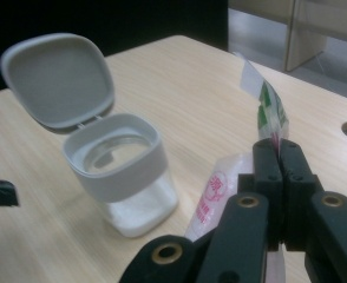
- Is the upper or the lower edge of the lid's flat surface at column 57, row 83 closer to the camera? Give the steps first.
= Normal (right, down, forward): x=0.64, y=0.41, z=-0.66
Result: Upper.
